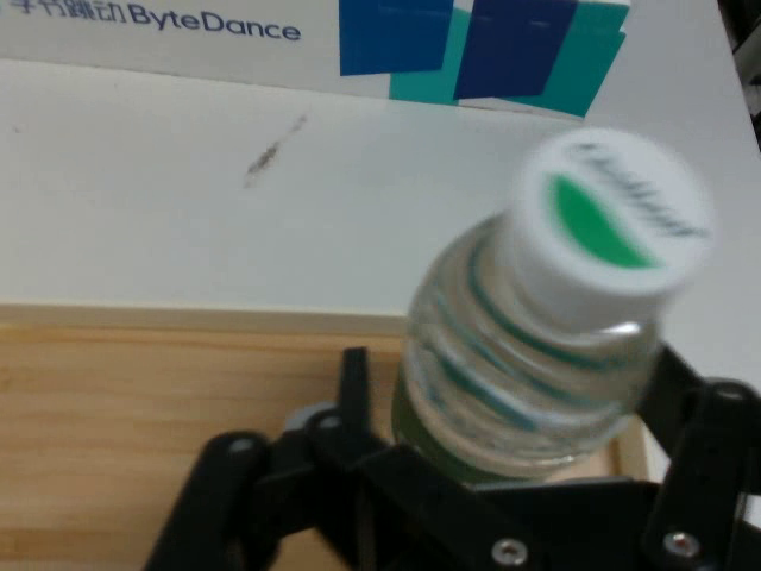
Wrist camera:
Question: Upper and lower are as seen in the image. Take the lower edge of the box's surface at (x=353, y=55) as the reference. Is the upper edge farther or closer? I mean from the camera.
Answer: Closer.

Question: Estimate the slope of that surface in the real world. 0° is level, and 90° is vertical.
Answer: 87 degrees.

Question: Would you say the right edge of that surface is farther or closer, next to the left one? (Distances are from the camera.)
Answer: Closer.

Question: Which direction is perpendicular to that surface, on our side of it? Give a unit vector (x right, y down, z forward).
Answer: [-0.09, 0.91, -0.40]

